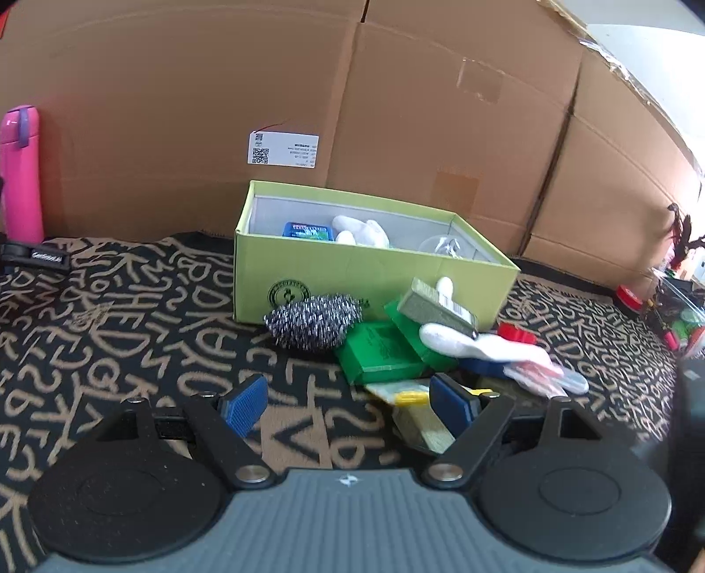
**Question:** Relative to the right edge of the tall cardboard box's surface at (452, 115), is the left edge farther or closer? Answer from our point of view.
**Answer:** Closer

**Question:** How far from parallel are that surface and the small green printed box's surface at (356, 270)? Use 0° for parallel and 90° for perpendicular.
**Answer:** 1°

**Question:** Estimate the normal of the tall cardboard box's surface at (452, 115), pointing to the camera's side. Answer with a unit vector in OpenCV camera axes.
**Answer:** [0.20, 0.56, -0.81]

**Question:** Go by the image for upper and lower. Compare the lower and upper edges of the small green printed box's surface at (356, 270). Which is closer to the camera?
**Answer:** The upper edge

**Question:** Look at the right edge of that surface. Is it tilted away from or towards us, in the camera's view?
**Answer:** Away from us

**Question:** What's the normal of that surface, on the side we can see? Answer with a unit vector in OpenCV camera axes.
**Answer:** [0.19, 0.55, -0.82]

